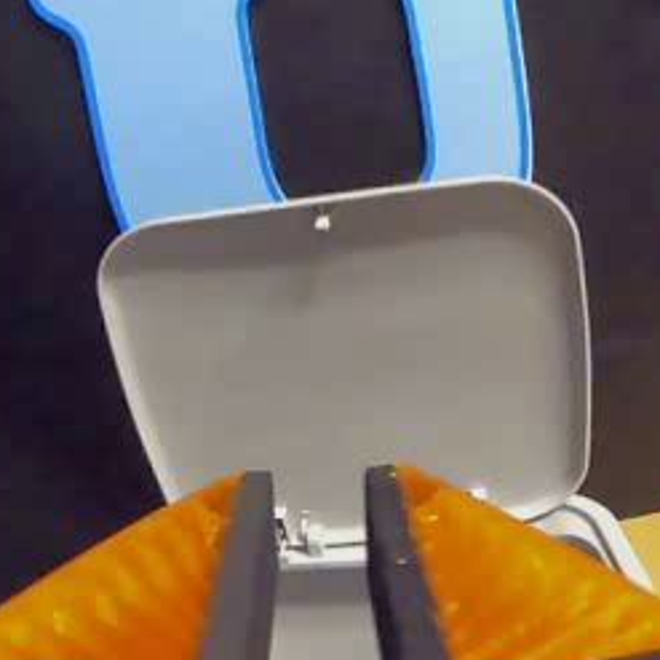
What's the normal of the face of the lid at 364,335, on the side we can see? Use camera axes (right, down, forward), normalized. x=-0.01, y=0.45, z=-0.89
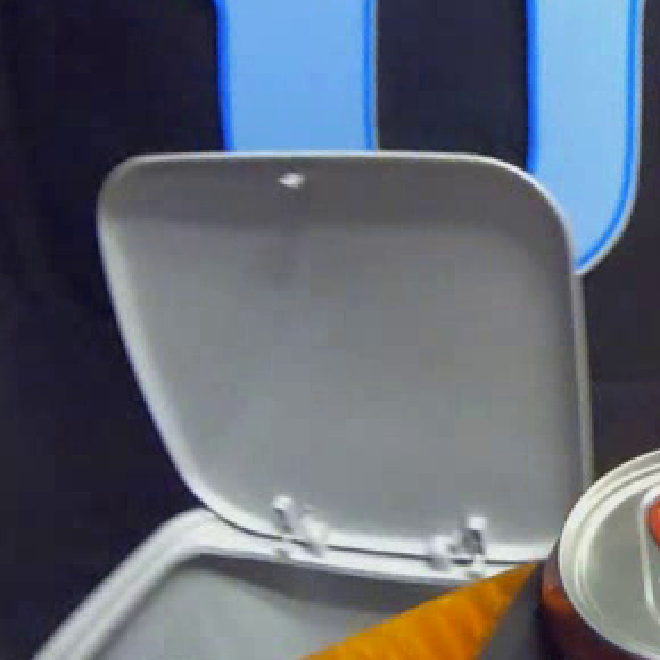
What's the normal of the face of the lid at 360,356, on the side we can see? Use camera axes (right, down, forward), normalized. x=-0.34, y=0.42, z=-0.84
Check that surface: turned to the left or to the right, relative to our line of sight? Left.
